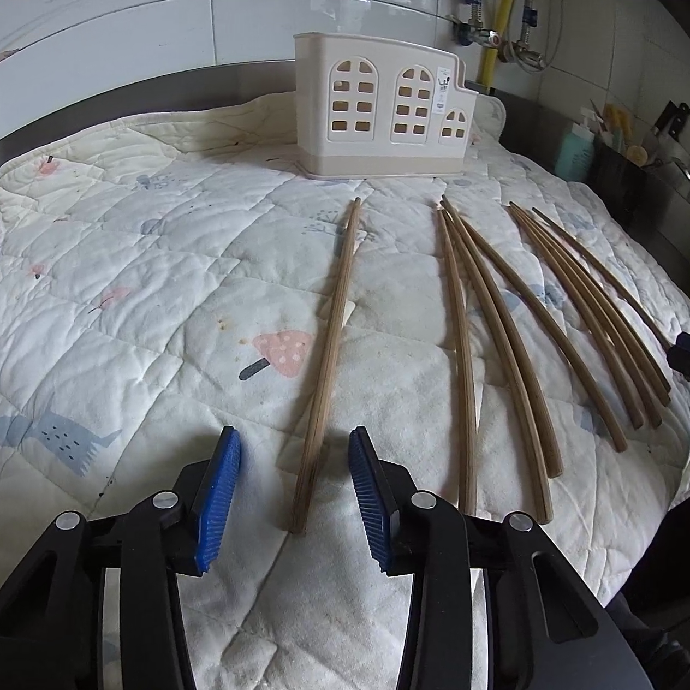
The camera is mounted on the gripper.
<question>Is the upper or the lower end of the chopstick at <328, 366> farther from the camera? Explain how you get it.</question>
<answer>Ends: lower <294, 533>; upper <355, 197>
Axis, upper to lower (right, down, forward): (-0.11, 0.76, -0.64)
Result: upper</answer>
